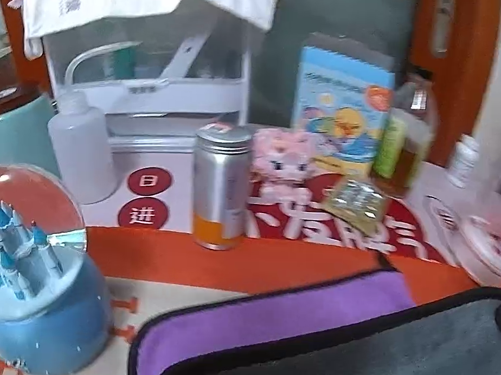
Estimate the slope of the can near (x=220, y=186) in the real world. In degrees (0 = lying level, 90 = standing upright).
82°

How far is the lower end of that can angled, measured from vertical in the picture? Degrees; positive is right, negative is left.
-2

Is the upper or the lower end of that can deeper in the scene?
lower

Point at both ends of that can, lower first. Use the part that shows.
(x=217, y=249) and (x=222, y=122)

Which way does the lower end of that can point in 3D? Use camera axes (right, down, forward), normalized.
x=-0.11, y=0.89, z=0.44

